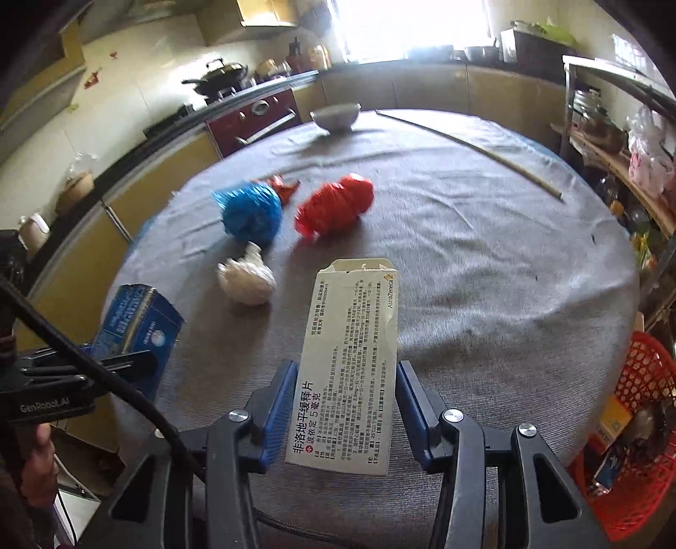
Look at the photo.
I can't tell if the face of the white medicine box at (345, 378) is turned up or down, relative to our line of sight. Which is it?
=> up
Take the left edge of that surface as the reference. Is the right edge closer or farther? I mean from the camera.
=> closer
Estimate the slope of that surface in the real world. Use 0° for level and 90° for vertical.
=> 9°
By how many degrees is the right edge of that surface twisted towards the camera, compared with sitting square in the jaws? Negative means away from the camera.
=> 10
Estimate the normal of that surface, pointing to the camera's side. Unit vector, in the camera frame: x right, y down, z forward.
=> [-0.18, -0.57, -0.80]
